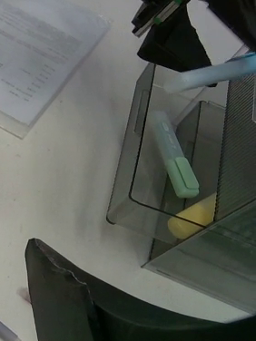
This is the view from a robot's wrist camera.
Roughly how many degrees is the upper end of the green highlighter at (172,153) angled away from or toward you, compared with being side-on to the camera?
32° away from me

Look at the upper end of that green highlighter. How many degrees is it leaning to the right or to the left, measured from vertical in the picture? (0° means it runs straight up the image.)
22° to the left

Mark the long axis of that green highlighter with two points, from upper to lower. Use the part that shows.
(154,109) and (190,197)

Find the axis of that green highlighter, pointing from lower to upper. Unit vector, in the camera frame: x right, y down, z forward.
x=-0.25, y=-0.82, z=0.52

